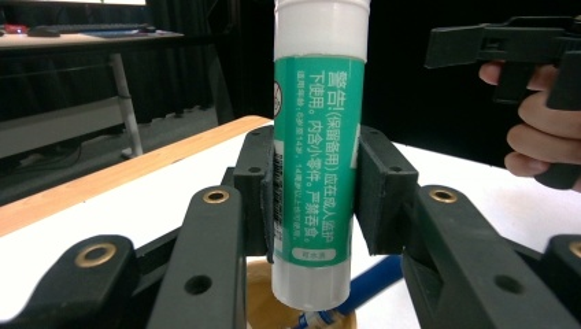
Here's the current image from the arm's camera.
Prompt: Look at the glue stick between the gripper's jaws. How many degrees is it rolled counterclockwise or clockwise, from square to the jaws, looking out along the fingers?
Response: 0°

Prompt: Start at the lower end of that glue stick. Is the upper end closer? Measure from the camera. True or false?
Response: true

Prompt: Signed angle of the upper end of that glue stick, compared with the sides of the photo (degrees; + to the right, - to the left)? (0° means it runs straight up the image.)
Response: 1

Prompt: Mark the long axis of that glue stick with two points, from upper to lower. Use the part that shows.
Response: (318, 0) and (312, 310)

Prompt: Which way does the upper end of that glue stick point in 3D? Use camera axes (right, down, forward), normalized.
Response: (0.00, -0.97, -0.23)

